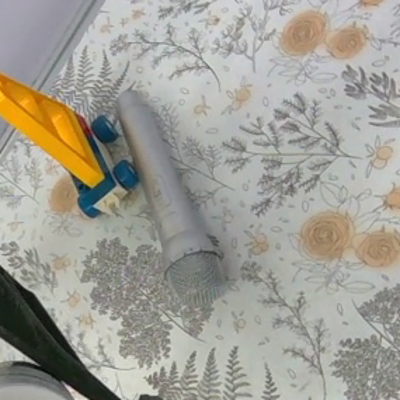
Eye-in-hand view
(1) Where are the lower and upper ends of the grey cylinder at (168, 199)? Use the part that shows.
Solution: (209, 303) and (125, 91)
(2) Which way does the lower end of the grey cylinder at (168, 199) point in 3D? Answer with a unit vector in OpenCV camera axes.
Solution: x=0.33, y=0.73, z=-0.60
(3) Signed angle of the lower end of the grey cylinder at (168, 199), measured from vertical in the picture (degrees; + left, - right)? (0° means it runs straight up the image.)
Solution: -22
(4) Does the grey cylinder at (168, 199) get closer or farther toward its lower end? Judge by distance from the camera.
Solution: closer
